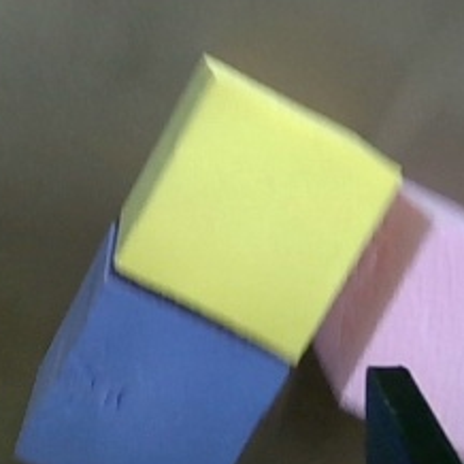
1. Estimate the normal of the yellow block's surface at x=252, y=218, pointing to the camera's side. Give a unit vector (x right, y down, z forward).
(0.10, 0.28, -0.96)
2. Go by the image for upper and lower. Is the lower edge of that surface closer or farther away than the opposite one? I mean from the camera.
farther away
